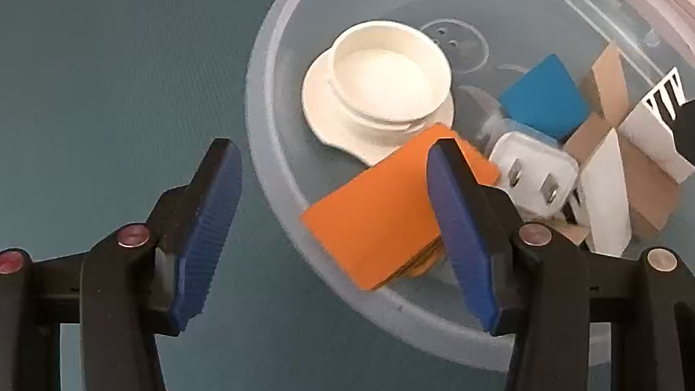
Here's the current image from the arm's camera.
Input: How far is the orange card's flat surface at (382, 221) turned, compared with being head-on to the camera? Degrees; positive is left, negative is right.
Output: 0
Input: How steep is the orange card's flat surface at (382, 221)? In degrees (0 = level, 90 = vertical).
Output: 7 degrees
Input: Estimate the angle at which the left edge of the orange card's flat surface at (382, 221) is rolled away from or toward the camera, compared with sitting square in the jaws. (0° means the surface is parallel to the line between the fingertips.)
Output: Away from the camera by 6 degrees
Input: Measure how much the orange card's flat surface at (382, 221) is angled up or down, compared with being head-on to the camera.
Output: Up by 19 degrees
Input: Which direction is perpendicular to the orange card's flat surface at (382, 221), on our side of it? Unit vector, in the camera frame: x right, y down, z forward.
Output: [-0.07, -0.39, -0.92]
